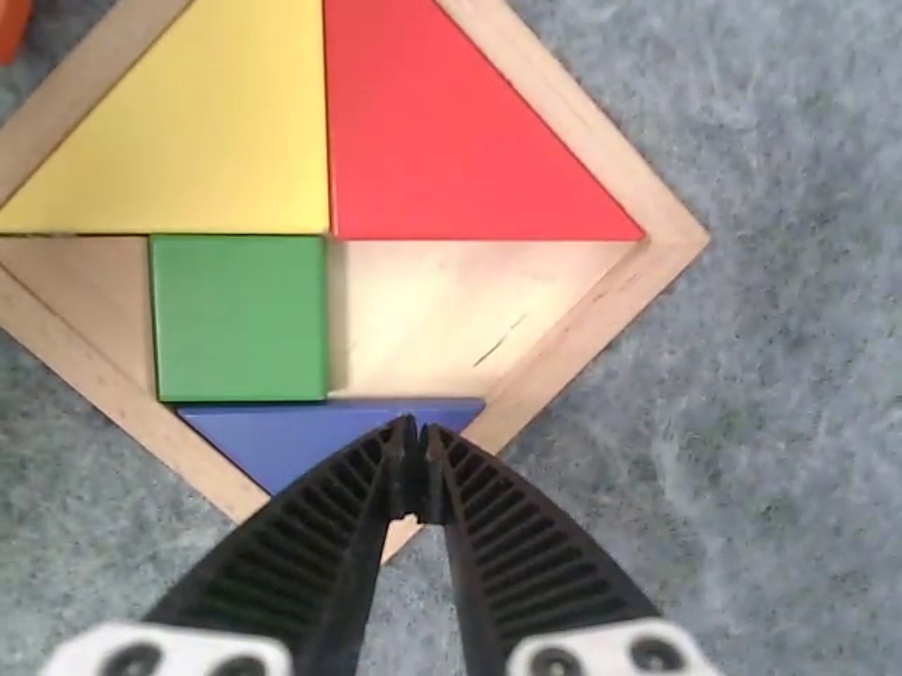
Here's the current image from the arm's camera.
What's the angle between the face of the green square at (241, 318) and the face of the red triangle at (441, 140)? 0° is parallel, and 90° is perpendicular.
1°.
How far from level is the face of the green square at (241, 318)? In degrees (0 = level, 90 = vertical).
1°.
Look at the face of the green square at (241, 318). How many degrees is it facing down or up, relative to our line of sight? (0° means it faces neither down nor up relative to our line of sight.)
Down by 8°.
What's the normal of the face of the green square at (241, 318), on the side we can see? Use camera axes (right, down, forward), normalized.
x=0.07, y=0.16, z=-0.99
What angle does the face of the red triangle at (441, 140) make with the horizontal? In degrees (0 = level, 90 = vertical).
0°.
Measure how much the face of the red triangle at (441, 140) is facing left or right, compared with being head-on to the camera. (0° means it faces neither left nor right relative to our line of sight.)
Right by 3°.
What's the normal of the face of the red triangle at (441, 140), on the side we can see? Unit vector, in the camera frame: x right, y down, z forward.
x=0.06, y=0.15, z=-0.99
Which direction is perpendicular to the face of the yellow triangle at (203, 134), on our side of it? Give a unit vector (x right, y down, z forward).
x=0.07, y=0.15, z=-0.99
